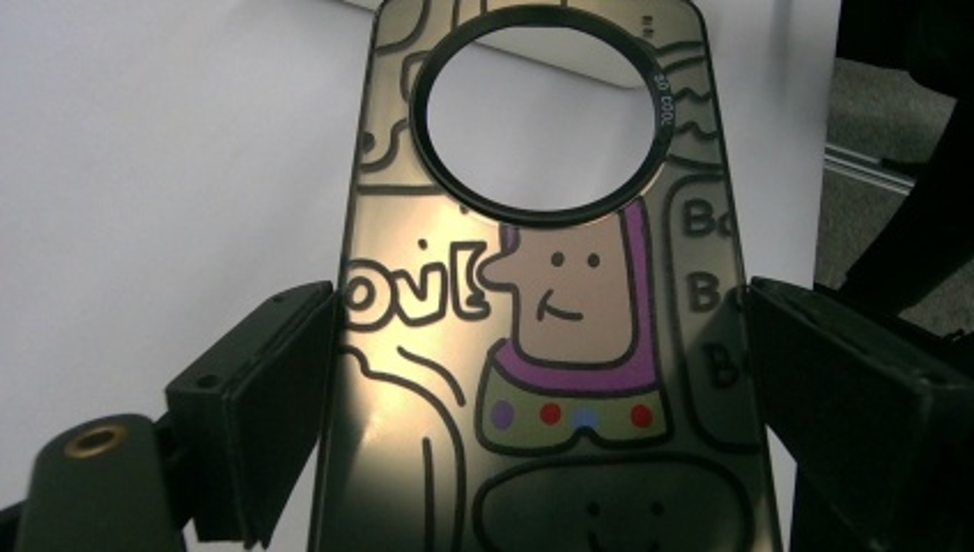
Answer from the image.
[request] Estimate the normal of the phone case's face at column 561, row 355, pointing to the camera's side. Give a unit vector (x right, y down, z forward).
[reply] x=-0.01, y=-0.34, z=-0.94
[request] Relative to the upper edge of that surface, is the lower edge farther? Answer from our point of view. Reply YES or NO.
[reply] NO
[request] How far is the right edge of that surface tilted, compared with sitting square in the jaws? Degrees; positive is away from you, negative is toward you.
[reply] -1
